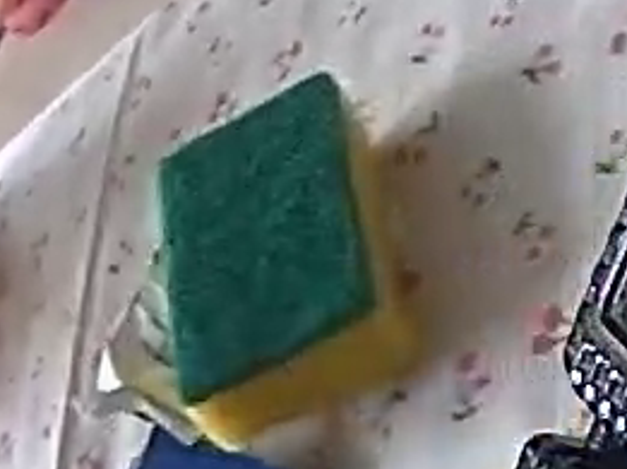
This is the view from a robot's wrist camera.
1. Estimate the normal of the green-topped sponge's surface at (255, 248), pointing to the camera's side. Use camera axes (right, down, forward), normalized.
(-0.58, -0.50, -0.64)
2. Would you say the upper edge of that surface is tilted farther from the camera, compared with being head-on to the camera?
Yes.
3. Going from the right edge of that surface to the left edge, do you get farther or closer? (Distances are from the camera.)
Farther.
